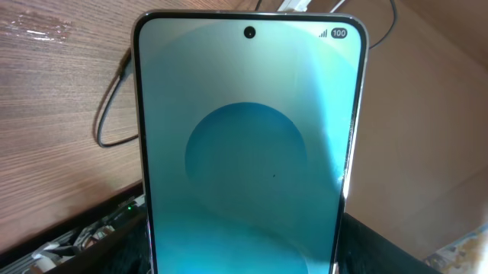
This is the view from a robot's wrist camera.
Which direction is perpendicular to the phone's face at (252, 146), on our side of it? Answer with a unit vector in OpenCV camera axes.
(-0.01, 0.27, -0.96)

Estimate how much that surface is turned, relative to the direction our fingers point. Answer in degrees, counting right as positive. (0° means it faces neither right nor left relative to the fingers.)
0

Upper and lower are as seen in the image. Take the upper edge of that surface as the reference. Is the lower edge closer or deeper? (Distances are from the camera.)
Deeper

